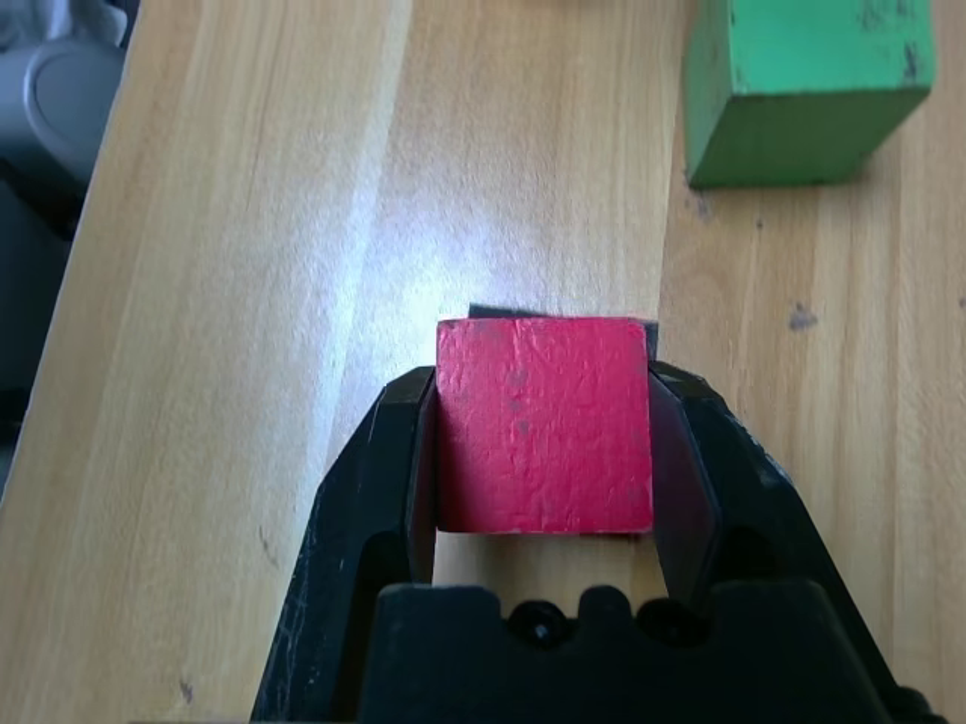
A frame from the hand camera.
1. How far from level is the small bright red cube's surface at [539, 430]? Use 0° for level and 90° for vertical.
4°
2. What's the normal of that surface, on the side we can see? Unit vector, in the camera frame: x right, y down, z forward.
[-0.03, -0.16, -0.99]
